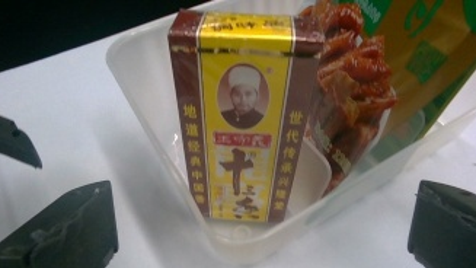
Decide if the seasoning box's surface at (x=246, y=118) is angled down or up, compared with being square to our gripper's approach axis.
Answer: down
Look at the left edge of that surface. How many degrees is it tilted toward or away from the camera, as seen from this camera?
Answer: away from the camera by 5 deg
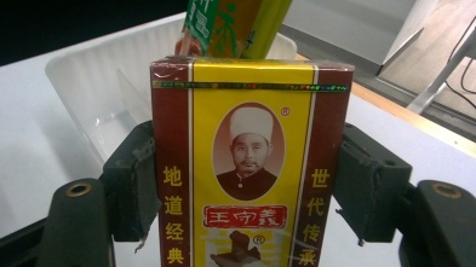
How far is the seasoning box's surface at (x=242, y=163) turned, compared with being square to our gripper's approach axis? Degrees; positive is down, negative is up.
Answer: -1
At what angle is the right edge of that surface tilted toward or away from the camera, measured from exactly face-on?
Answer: away from the camera by 6 deg
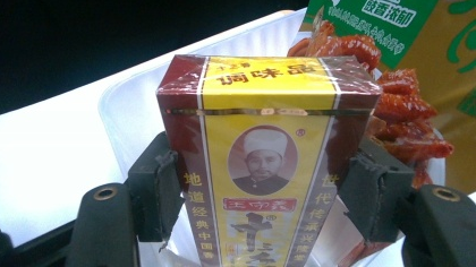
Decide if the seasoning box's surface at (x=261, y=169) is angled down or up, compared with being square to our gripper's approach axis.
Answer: down
